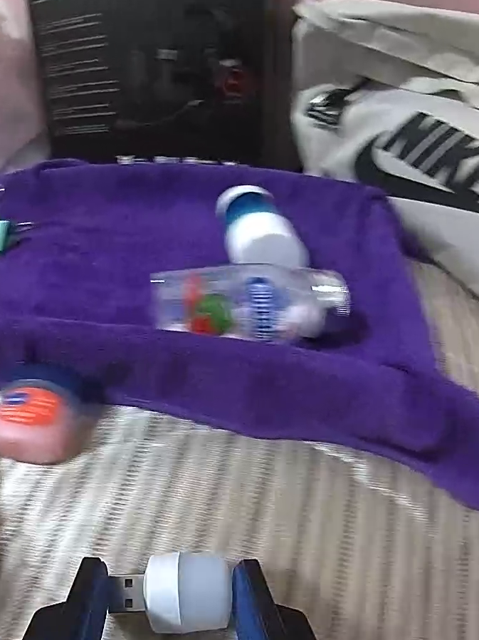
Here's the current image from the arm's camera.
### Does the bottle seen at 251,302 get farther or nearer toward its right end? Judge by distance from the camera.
farther

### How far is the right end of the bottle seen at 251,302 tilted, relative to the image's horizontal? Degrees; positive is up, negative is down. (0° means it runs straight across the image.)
-3

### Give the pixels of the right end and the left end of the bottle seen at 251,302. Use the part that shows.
349,310 and 152,300

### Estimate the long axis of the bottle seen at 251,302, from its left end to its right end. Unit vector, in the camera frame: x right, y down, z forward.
x=0.97, y=0.02, z=0.25

